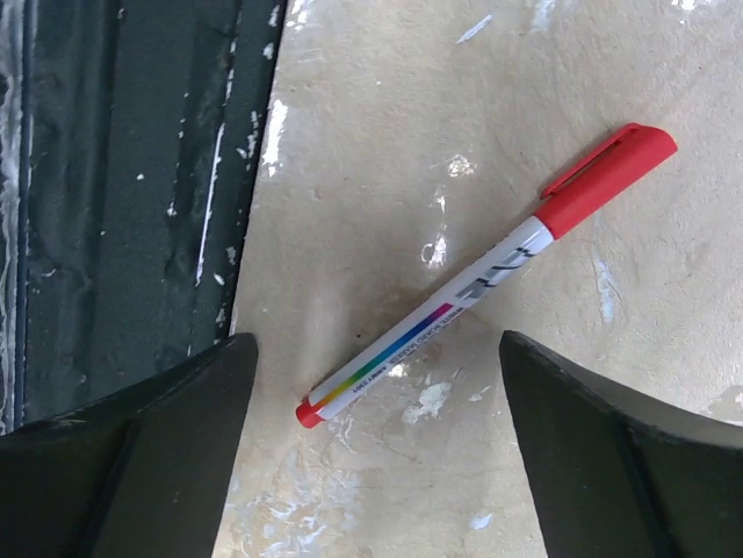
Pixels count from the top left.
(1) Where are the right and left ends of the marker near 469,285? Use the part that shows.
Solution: 662,128 and 300,422
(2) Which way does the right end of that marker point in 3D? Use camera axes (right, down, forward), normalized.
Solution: [0.75, -0.64, -0.17]
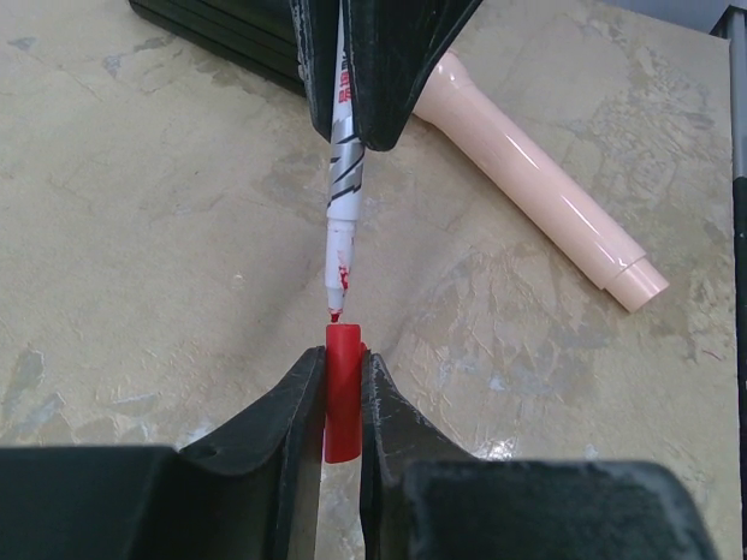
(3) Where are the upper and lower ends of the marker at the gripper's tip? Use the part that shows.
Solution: 345,11 and 339,322
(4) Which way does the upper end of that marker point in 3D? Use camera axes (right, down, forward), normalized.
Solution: [0.04, -0.97, -0.25]
